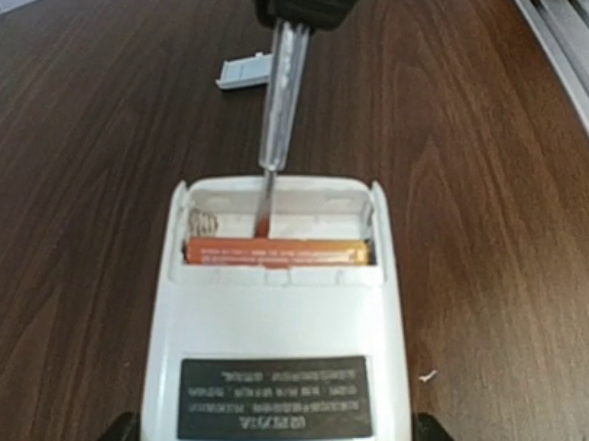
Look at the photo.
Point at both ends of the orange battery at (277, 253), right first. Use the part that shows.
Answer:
(368, 253) and (187, 251)
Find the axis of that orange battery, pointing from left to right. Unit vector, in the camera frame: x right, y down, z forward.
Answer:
(1.00, 0.01, 0.00)
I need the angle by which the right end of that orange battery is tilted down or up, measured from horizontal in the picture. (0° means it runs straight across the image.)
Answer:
down by 1°
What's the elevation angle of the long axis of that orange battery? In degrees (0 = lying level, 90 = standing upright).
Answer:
13°
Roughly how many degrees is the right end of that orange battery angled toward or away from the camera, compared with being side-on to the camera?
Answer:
toward by 2°
